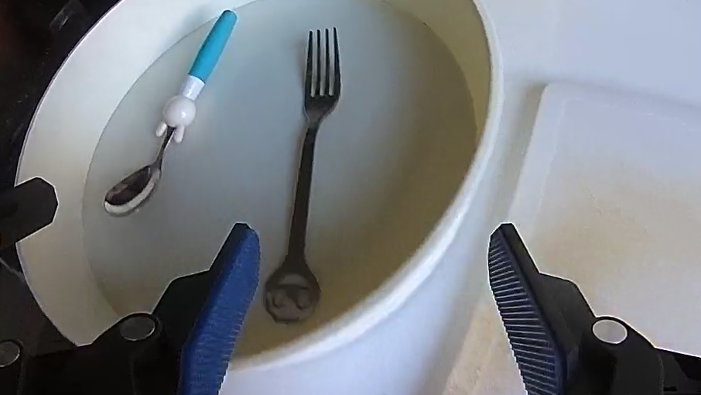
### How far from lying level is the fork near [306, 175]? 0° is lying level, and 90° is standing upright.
2°

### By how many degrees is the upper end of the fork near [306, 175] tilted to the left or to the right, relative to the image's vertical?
to the right by 9°

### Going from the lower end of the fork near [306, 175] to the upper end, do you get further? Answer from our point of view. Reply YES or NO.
YES

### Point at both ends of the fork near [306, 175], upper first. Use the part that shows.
[331, 27] and [285, 323]

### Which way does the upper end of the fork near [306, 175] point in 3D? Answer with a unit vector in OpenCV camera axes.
x=0.10, y=-0.91, z=0.40

